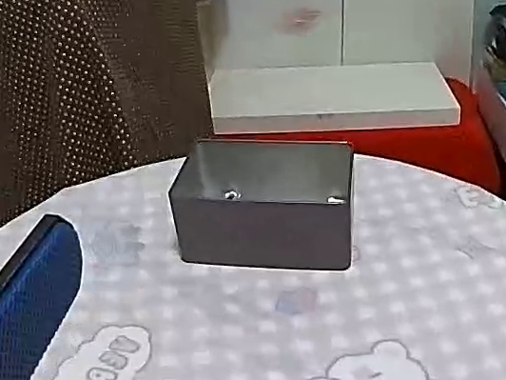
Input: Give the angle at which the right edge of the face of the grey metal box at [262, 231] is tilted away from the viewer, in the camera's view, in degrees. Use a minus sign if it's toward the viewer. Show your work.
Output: Normal (right, down, forward): (-0.18, 0.56, -0.81)
Result: -12
